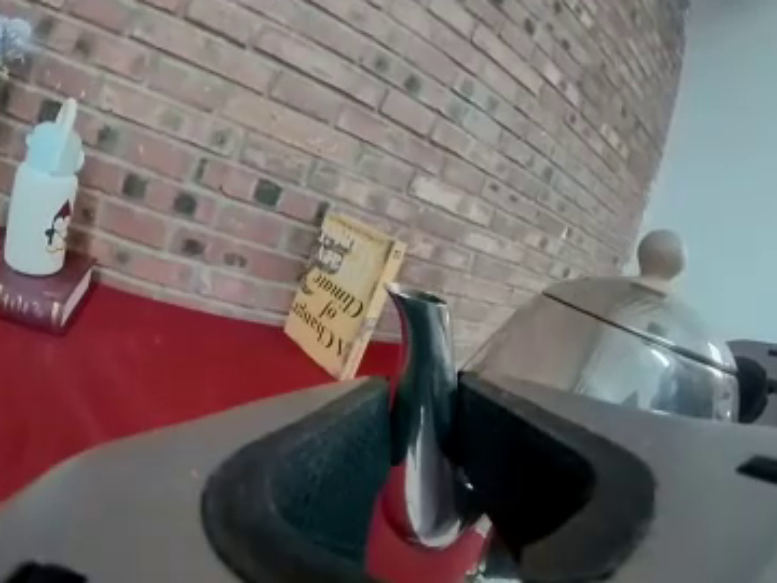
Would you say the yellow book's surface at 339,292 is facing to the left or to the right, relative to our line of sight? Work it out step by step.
Normal (right, down, forward): x=-0.56, y=0.00, z=-0.83
Result: To the left.
